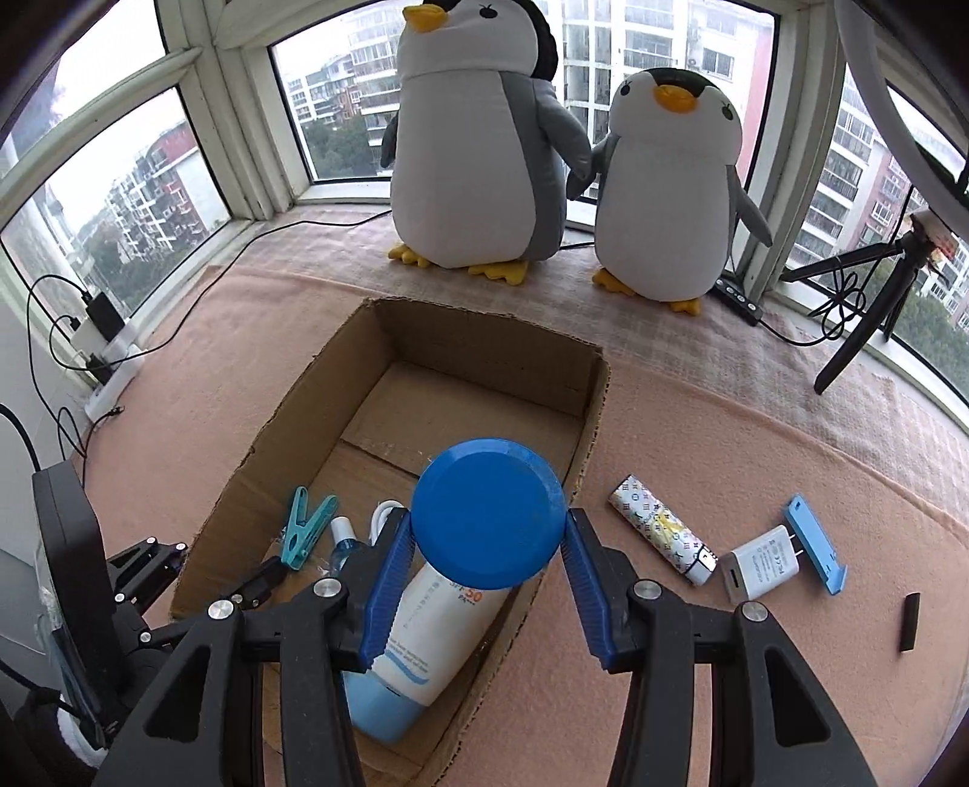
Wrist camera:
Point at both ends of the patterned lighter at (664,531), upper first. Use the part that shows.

(619,484) and (708,578)

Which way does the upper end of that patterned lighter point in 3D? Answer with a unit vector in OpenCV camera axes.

[-0.61, -0.62, 0.49]

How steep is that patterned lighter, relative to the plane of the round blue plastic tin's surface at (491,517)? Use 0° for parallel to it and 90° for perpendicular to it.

14°

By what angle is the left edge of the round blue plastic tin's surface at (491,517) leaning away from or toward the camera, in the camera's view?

away from the camera by 1°

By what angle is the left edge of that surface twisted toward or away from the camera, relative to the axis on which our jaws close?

away from the camera by 2°

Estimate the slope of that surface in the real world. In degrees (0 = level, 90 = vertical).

16°

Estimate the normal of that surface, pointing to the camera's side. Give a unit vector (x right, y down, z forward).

[-0.03, -0.33, -0.94]

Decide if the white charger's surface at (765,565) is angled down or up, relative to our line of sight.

up

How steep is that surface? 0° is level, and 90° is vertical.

0°

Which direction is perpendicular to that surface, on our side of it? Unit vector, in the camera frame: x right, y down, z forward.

[-0.08, -0.57, -0.82]

